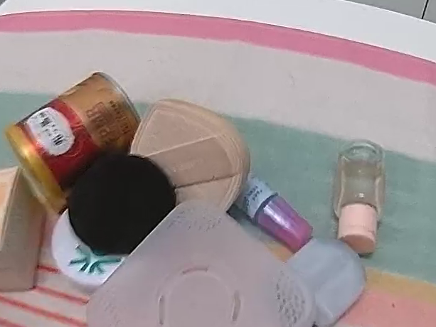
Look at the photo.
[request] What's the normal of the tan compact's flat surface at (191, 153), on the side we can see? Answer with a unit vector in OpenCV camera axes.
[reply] (-0.47, 0.27, -0.84)
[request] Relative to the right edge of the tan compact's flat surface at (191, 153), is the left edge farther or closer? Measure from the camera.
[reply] farther
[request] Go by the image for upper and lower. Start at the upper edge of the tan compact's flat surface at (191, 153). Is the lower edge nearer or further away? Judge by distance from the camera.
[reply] further away
